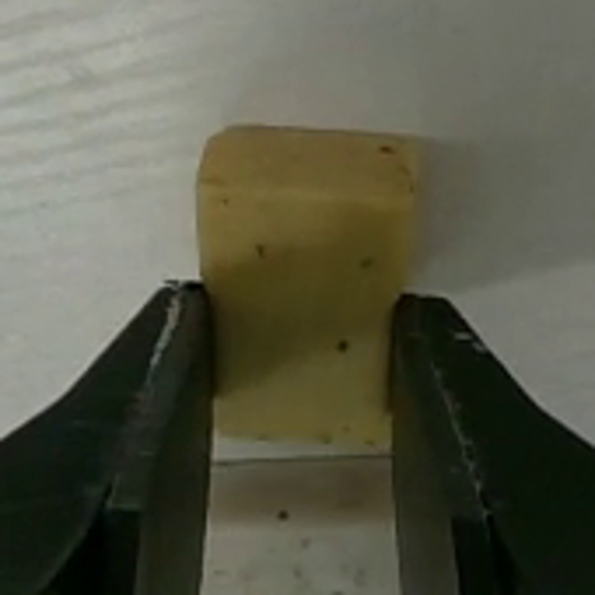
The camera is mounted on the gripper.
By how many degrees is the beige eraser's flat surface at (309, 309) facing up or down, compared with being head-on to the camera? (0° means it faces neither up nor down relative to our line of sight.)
Down by 40°.
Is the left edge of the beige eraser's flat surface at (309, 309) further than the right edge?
Yes.
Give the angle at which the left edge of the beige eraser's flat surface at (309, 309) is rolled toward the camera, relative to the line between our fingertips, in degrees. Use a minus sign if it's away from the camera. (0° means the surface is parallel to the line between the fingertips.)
-7
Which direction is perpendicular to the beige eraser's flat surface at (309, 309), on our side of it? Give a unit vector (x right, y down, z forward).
[-0.13, 0.64, -0.76]
